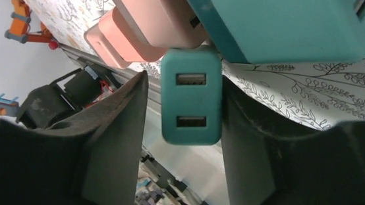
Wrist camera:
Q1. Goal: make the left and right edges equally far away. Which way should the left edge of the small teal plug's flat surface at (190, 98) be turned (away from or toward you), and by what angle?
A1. Turn it 4° toward me.

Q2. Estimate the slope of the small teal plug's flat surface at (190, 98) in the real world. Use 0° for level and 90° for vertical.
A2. 52°.

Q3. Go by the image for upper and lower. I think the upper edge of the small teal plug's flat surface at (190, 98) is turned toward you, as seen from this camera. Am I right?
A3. Yep.

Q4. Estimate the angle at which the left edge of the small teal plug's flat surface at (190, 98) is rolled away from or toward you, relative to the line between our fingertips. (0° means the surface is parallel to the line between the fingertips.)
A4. 4° away.

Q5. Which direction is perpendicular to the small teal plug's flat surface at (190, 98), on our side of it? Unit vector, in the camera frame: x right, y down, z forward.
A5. [-0.09, 0.36, -0.93]

